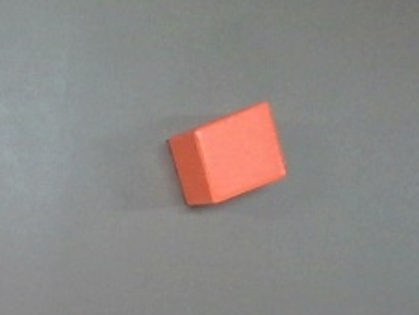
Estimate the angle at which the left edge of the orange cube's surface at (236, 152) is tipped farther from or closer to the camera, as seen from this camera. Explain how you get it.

Normal (right, down, forward): x=0.40, y=-0.06, z=-0.91
Result: 26 deg closer to the camera

